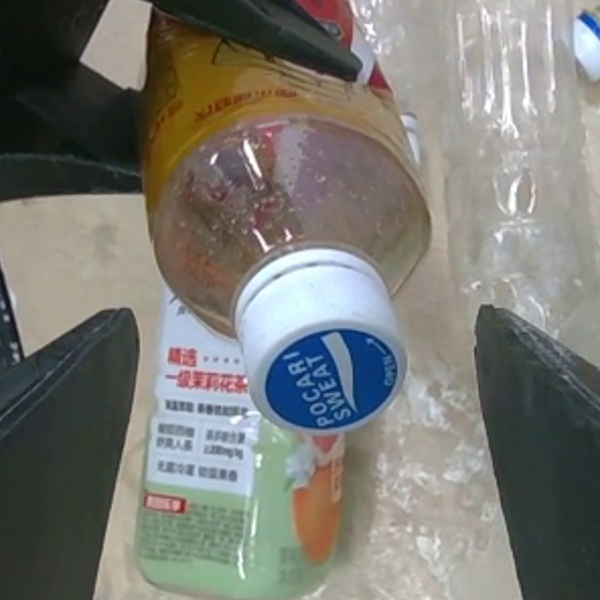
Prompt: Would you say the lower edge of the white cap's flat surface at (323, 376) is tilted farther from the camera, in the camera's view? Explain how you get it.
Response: Normal (right, down, forward): (0.10, 0.53, -0.84)
Result: yep

